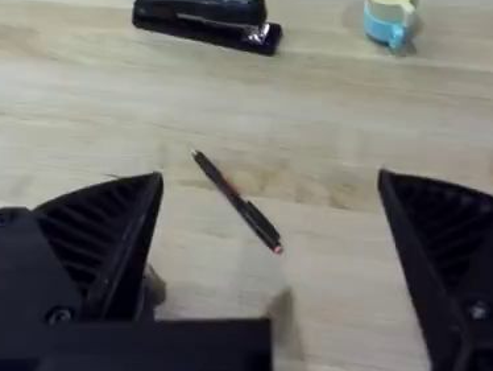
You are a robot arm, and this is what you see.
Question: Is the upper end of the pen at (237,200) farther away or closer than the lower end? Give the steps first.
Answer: Ends: upper (191,151); lower (283,250)
Axis, lower to upper (right, down, forward): x=-0.64, y=-0.67, z=0.38
Result: Farther away.

